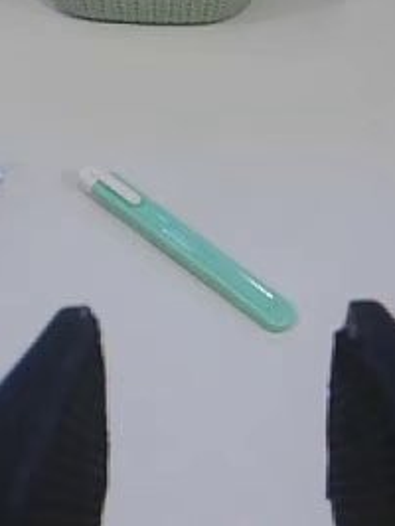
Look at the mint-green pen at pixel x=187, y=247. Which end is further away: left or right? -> left
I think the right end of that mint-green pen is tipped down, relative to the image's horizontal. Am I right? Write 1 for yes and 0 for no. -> 1
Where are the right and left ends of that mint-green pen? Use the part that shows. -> x=293, y=325 and x=83, y=170
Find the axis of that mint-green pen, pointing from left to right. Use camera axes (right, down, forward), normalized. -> [0.75, 0.56, -0.35]
